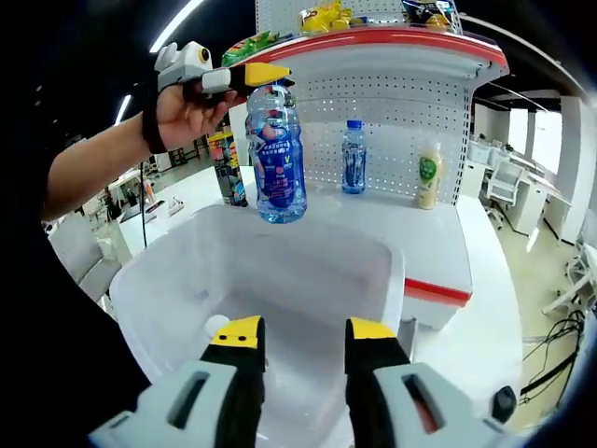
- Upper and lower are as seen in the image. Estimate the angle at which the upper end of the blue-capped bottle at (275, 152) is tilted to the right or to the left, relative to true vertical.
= 1° left
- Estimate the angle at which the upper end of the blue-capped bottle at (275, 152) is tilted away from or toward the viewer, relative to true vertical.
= 7° away
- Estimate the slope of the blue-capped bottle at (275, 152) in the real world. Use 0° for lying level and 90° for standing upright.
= 83°
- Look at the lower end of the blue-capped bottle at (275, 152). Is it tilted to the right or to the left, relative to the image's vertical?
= right
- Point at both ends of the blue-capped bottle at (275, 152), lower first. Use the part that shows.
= (287, 222) and (266, 82)
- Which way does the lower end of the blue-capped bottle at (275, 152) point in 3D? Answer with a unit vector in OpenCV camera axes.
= (0.14, 0.90, 0.41)
